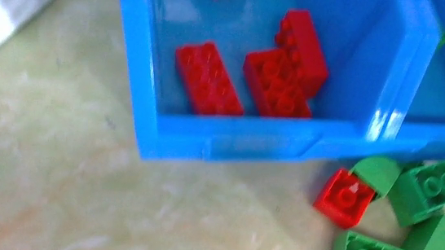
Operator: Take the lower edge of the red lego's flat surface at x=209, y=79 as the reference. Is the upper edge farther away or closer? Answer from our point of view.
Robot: Farther away.
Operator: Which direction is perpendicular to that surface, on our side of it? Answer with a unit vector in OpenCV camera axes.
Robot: x=0.05, y=-0.42, z=-0.91
